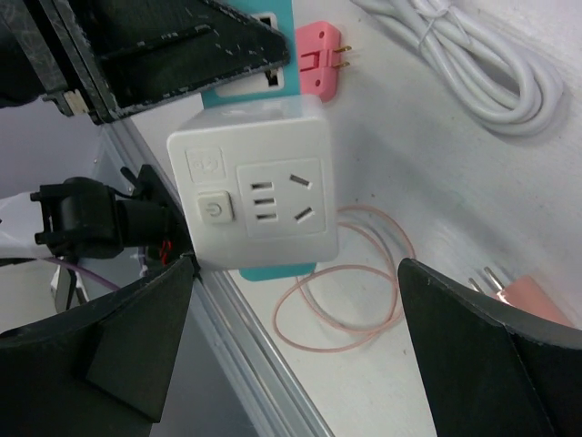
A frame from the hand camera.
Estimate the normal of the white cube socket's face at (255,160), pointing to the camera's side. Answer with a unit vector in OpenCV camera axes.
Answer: [-0.04, 0.39, -0.92]
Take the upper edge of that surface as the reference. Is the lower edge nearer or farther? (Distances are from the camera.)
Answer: Farther.
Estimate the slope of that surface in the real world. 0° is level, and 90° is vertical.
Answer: 45 deg.
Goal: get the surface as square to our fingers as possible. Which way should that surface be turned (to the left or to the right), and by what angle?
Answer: Turn it right by 1 deg.
